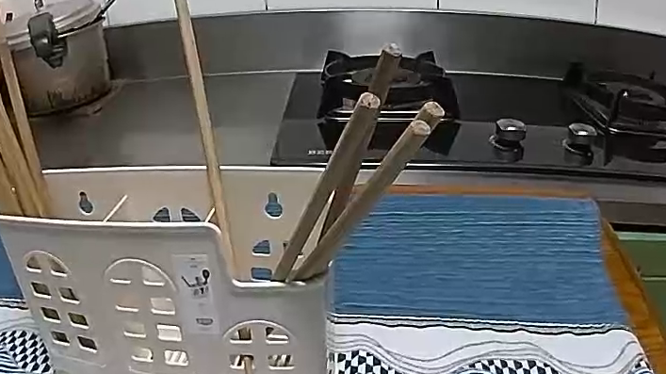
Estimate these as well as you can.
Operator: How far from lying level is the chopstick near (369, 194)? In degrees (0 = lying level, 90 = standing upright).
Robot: 55°
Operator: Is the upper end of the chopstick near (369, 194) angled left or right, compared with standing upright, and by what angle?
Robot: 26° right
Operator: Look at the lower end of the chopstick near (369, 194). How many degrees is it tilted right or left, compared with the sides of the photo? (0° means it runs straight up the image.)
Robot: 38° left
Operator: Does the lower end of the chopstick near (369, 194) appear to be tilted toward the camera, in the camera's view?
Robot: No
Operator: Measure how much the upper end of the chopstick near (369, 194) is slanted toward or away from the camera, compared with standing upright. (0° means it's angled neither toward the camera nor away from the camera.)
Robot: 27° toward
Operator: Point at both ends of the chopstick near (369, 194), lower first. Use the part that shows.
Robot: (299, 282) and (438, 105)
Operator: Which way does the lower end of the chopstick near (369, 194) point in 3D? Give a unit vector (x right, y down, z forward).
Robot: x=-0.36, y=0.53, z=0.76
